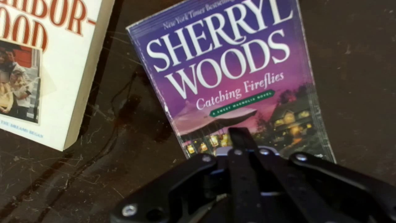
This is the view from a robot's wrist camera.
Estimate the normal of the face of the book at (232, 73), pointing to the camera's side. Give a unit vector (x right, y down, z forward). x=-0.03, y=0.35, z=-0.94
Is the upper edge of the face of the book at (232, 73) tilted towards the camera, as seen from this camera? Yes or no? yes
